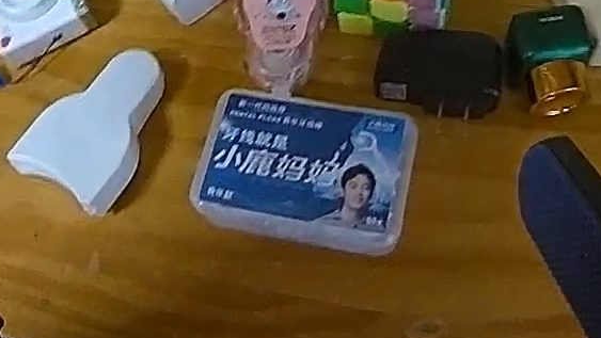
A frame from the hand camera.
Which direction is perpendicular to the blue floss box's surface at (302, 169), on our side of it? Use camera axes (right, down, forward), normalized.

[-0.11, -0.30, -0.95]

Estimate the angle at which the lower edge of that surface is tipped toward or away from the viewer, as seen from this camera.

18 deg toward.

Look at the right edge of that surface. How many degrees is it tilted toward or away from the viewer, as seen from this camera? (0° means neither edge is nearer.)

7 deg toward.

